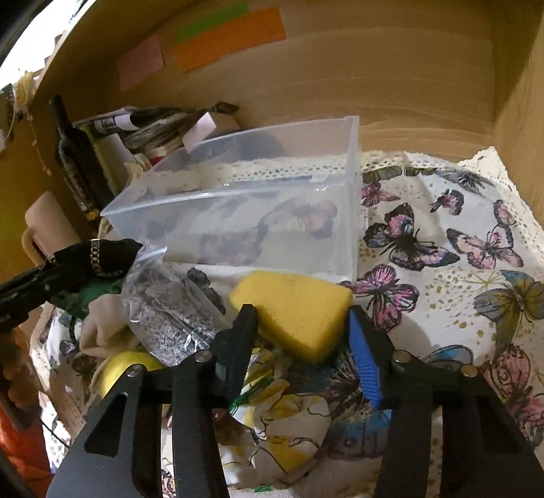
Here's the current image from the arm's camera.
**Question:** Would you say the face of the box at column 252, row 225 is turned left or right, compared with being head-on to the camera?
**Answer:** left

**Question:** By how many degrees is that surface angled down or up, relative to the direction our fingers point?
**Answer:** down by 33°

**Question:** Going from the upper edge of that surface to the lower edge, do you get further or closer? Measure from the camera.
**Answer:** further

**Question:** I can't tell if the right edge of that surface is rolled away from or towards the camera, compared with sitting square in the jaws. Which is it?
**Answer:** towards the camera

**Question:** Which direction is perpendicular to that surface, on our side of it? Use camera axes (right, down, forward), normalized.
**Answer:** [-0.30, 0.70, -0.64]

